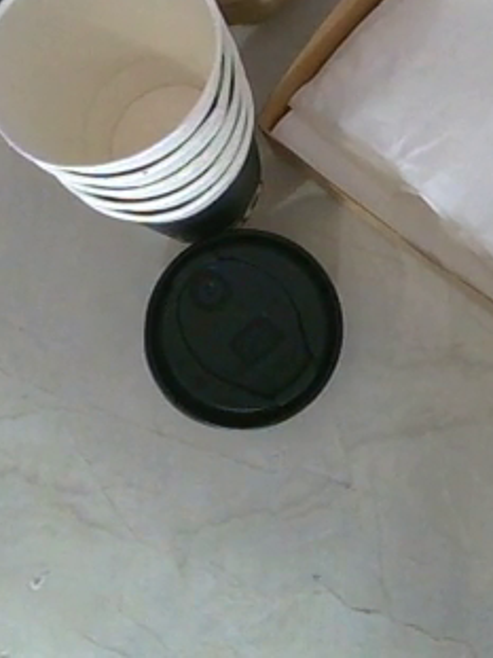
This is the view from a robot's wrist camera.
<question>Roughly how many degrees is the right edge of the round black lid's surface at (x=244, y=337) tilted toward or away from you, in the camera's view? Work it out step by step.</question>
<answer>Normal (right, down, forward): [0.00, -0.06, -1.00]
Result: 0°.</answer>
